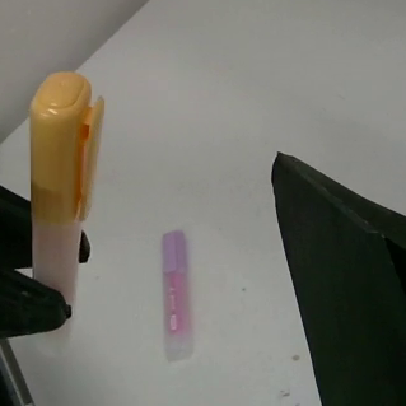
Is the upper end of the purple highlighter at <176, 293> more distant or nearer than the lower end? More distant.
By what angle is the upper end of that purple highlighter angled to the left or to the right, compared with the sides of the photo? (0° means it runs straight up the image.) 2° left.
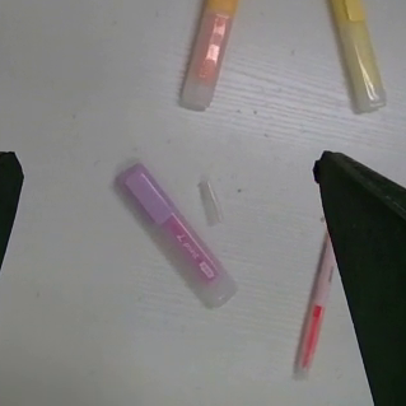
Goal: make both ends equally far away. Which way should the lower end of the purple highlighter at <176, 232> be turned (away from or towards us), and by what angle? Turn it 14° towards us.
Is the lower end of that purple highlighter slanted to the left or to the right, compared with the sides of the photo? Right.
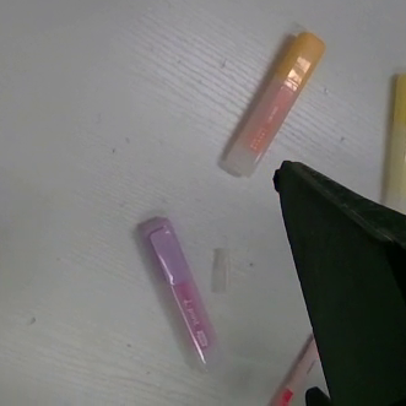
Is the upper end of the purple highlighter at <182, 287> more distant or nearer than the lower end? Nearer.
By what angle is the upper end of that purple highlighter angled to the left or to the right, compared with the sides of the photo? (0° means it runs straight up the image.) 23° left.
